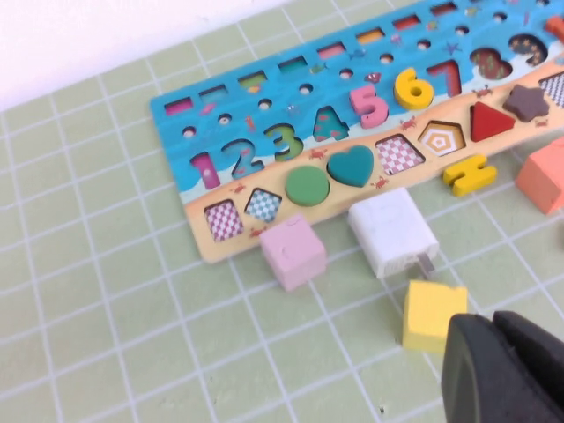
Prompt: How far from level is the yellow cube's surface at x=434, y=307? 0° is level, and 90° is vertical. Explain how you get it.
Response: Normal (right, down, forward): [-0.10, -0.49, -0.86]
Up: [-0.12, -0.51, -0.85]
Result: 2°

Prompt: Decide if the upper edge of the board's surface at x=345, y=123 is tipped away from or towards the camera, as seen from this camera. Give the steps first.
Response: Normal (right, down, forward): [-0.12, -0.53, -0.84]
Result: Away

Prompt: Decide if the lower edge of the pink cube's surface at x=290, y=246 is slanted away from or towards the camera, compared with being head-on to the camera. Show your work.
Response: Normal (right, down, forward): [-0.11, -0.51, -0.85]
Result: Towards

